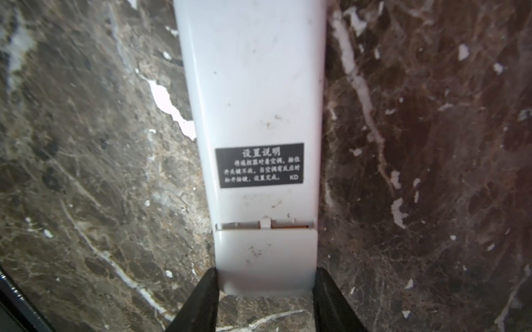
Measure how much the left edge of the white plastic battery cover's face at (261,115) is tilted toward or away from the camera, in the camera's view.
Toward the camera by 1 deg
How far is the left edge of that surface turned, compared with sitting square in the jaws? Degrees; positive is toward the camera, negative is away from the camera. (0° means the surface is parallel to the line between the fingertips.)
2
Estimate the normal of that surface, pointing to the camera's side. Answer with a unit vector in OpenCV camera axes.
x=0.05, y=0.30, z=-0.95
